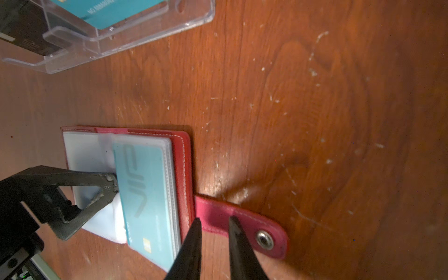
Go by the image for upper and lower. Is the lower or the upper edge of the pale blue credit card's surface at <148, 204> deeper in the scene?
lower
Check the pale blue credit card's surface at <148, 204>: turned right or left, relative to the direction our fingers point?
left
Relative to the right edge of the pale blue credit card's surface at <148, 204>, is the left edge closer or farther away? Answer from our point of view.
farther away
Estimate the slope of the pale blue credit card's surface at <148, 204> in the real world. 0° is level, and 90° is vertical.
1 degree
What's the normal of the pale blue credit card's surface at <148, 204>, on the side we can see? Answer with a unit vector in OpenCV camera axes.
[-0.39, 0.20, -0.90]
